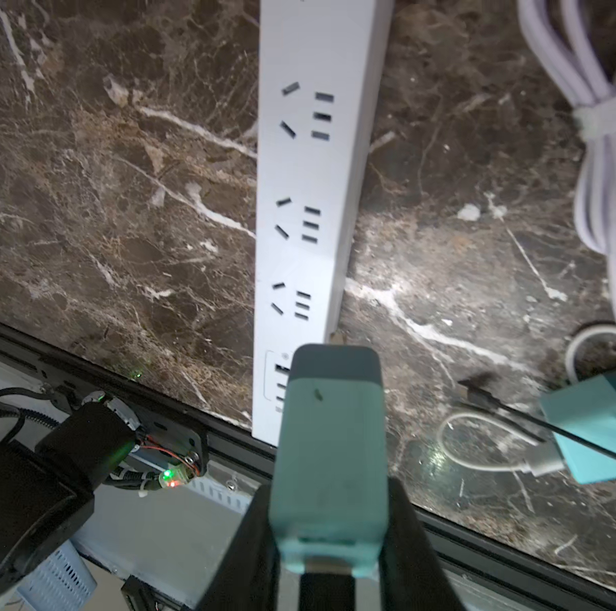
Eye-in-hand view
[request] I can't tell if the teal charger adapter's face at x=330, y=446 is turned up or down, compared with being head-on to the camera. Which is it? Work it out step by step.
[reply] Normal (right, down, forward): (-0.04, -0.69, -0.72)
Result: Up.
